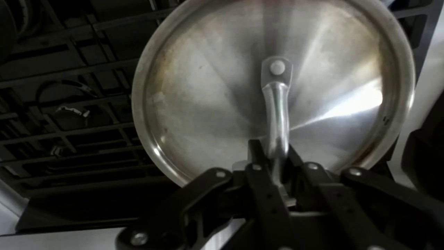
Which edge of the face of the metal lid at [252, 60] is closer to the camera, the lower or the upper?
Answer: Upper
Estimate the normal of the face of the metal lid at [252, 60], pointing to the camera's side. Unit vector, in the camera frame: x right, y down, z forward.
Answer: x=-0.05, y=0.51, z=-0.86
